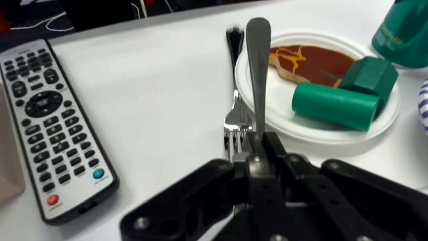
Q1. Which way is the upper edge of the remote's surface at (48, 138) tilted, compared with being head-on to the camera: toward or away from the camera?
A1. Away.

